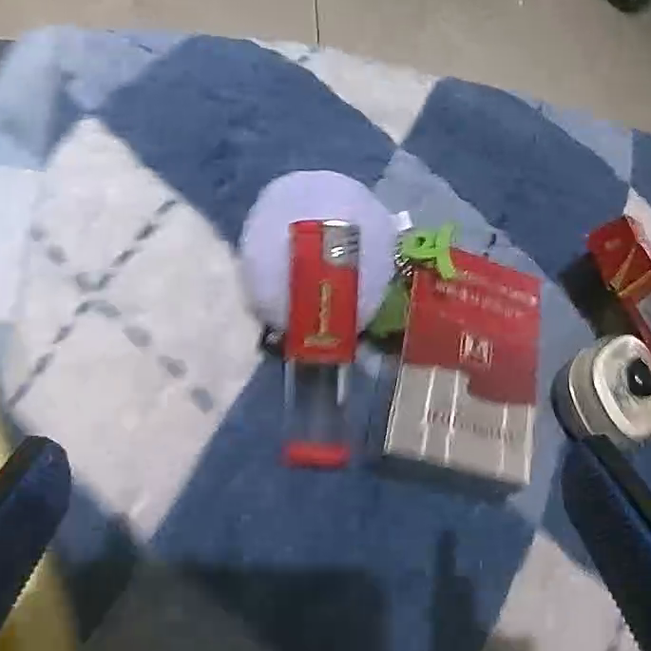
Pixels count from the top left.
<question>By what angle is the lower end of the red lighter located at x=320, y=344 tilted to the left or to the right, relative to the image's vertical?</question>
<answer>To the left by 4°</answer>
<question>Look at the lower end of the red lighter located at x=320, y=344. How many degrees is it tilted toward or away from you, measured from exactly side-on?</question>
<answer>Away from me by 10°</answer>
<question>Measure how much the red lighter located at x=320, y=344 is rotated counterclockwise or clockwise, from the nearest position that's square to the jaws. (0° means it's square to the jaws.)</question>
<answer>Clockwise by 3°</answer>
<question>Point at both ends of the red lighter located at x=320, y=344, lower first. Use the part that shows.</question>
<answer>x=312, y=467 and x=328, y=220</answer>
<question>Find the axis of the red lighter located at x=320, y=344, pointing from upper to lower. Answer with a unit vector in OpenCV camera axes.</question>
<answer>(-0.06, 0.99, 0.13)</answer>
